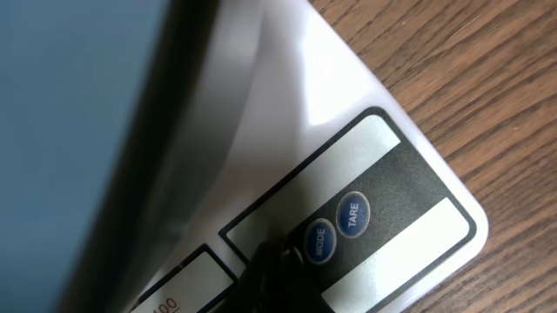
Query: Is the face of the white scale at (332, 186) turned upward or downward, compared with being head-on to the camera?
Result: Down
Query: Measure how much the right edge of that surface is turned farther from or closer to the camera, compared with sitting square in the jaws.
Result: 3 degrees closer
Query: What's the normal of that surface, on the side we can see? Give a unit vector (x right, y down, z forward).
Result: x=-0.06, y=0.07, z=-1.00
